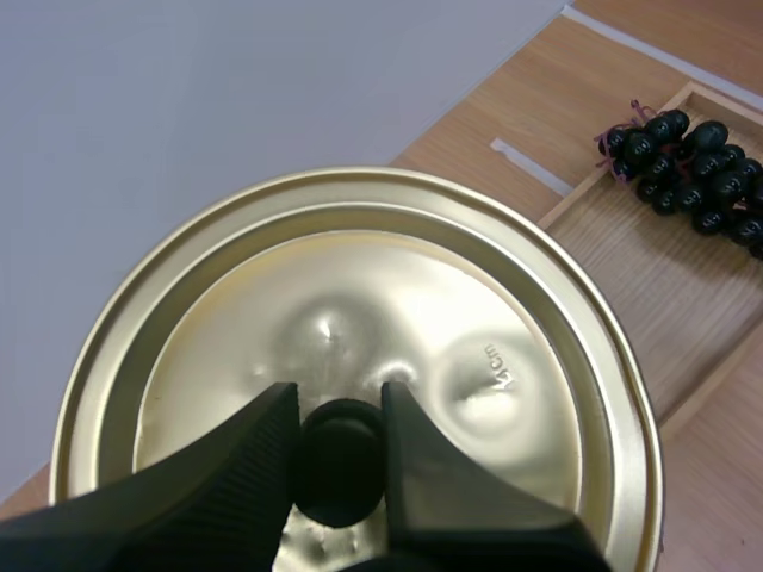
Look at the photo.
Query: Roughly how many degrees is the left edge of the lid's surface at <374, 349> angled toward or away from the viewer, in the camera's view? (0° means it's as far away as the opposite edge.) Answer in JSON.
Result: {"direction": "away", "degrees": 6}
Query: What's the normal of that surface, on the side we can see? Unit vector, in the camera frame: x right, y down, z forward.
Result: [-0.09, -0.16, -0.98]
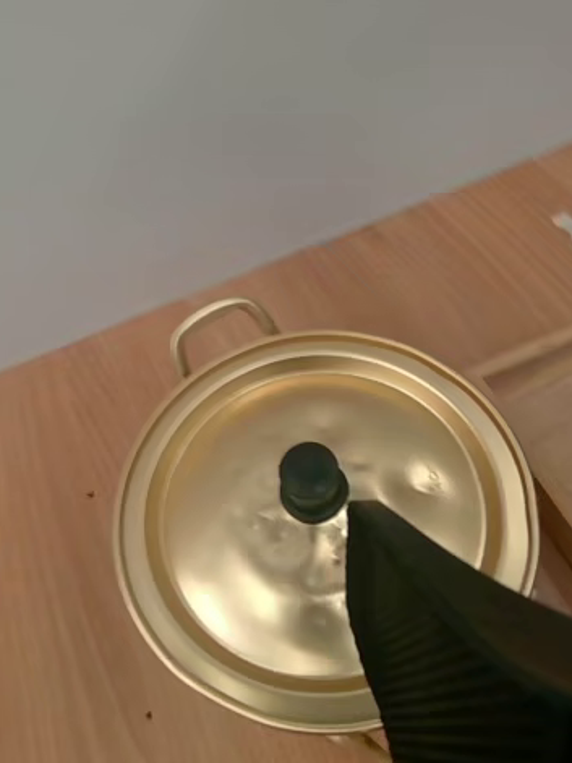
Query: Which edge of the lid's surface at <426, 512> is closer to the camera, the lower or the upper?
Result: Lower
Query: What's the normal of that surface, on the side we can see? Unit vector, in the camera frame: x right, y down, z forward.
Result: [-0.13, -0.55, -0.82]
